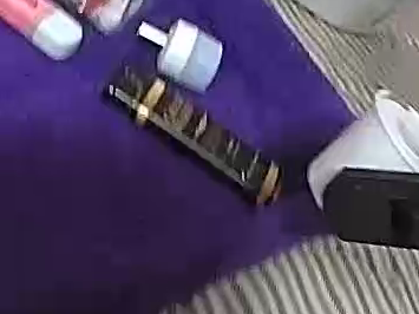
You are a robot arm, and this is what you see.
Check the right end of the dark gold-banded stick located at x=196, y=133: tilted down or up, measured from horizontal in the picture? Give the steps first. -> Ends: right x=277, y=196; left x=113, y=74
Result: down
